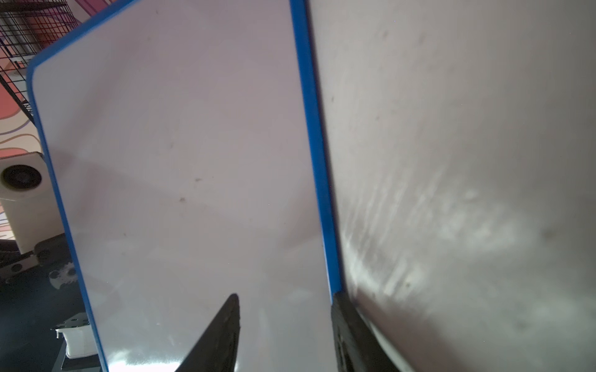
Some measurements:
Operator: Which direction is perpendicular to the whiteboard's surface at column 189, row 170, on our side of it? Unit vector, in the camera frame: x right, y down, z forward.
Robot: (-0.26, 0.21, -0.94)
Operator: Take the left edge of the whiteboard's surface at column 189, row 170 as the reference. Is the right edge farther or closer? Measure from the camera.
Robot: closer
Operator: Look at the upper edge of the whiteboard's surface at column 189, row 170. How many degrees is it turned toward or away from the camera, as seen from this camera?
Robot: 12° toward the camera
